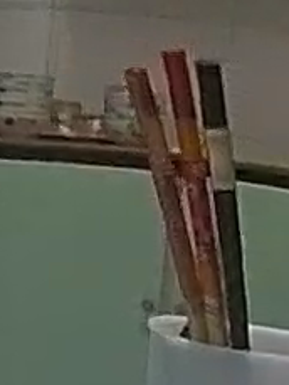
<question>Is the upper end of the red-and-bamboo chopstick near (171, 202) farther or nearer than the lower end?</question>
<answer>Nearer.</answer>
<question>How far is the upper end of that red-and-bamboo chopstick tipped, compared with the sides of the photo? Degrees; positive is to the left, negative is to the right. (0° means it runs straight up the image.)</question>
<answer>13</answer>
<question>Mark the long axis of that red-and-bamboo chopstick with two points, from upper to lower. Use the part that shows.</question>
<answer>(136, 66) and (202, 340)</answer>
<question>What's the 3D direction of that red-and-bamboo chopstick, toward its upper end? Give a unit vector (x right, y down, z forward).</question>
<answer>x=-0.19, y=-0.87, z=-0.45</answer>
